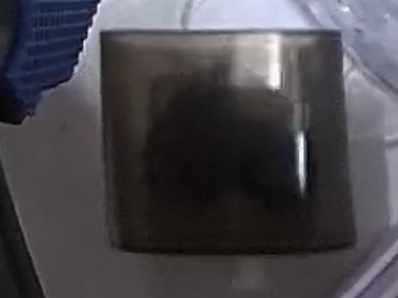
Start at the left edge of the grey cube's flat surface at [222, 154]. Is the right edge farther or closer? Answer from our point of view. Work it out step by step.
Normal (right, down, forward): x=-0.18, y=0.01, z=-0.98
Result: Closer
